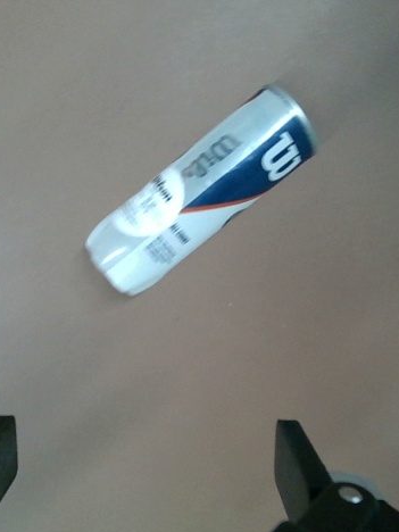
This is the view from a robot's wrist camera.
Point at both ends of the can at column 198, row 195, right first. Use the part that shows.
column 301, row 108 and column 103, row 276
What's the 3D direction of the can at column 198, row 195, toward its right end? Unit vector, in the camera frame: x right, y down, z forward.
(0.77, -0.64, -0.04)
